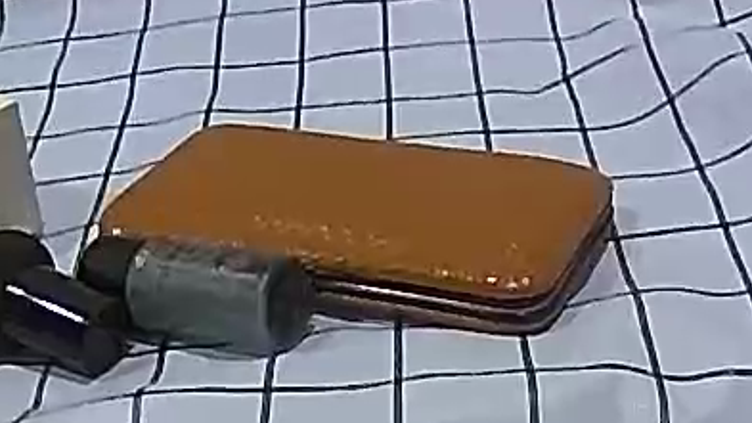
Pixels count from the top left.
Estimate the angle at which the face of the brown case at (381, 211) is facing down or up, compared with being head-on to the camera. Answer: 59° up.
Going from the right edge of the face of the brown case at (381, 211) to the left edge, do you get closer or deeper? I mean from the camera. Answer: Deeper.
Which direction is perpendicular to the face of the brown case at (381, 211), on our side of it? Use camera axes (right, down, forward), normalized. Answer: [-0.10, -0.85, -0.51]
